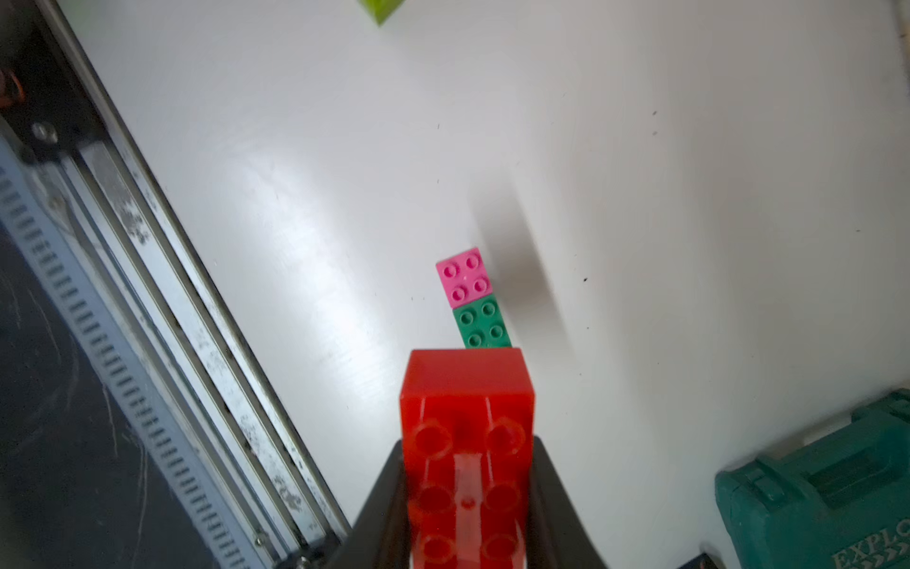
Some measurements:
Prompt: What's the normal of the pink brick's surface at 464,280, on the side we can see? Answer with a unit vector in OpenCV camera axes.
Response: x=-0.02, y=0.12, z=-0.99

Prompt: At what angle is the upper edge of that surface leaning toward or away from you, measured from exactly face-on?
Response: Toward me by 6°.

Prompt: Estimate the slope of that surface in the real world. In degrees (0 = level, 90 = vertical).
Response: 5°.

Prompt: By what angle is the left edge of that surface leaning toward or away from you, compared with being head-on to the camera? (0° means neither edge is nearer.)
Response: 0°.

